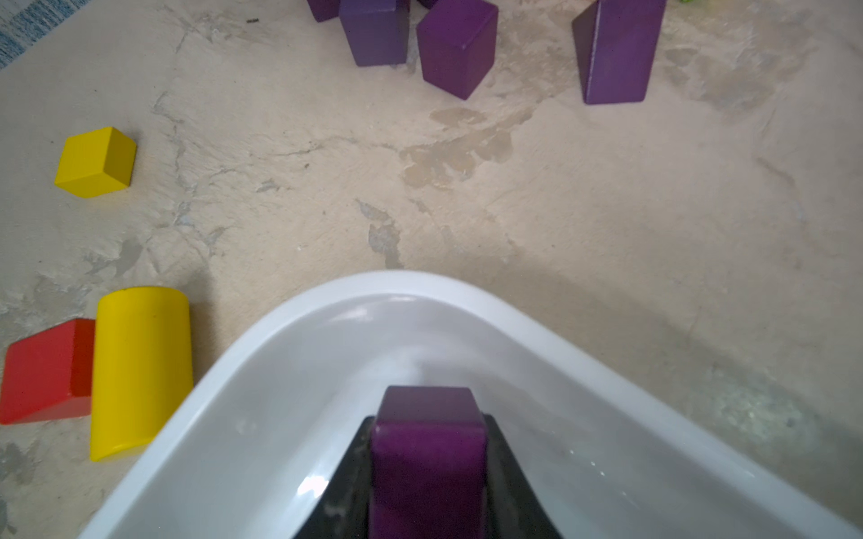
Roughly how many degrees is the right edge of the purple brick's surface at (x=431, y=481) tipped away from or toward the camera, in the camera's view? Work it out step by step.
Normal (right, down, forward): x=0.03, y=0.02, z=-1.00
Result: Away by 2 deg

